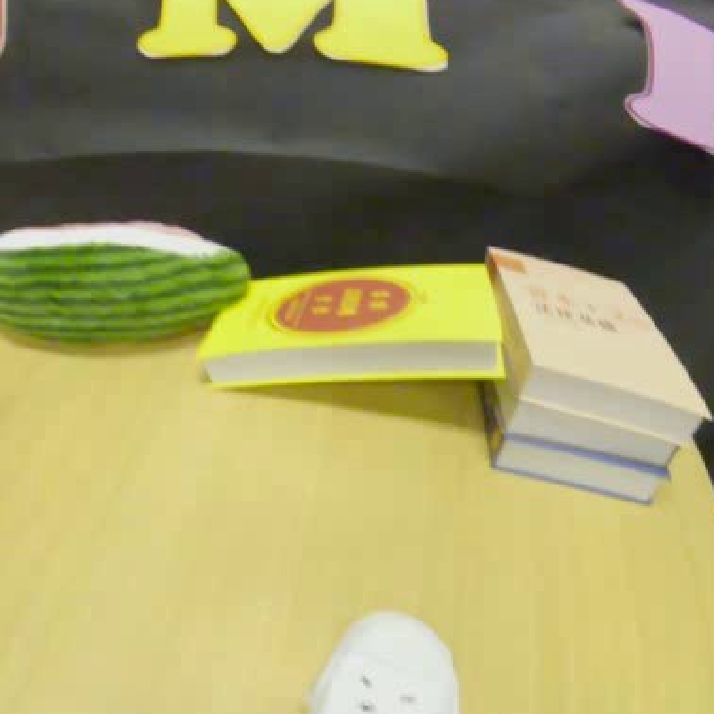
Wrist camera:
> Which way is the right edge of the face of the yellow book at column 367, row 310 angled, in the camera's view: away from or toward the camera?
toward the camera
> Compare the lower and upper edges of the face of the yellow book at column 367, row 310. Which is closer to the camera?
the lower edge
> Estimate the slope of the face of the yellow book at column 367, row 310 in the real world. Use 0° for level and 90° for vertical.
17°
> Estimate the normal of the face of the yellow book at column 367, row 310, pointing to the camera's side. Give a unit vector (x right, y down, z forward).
x=-0.15, y=-0.83, z=-0.53
